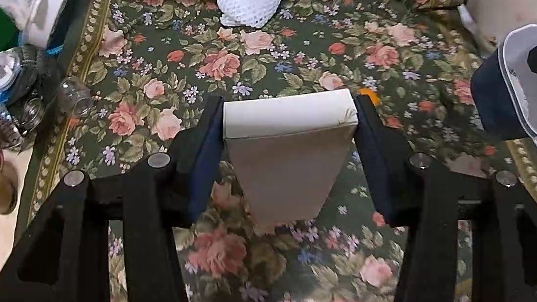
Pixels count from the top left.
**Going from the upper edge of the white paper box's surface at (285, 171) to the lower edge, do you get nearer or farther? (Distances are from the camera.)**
Farther.

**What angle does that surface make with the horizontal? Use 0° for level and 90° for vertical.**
89°.

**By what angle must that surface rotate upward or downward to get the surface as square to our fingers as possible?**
Turn it 27° upward.

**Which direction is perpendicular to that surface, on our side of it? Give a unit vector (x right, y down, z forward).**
[0.09, 0.91, -0.41]

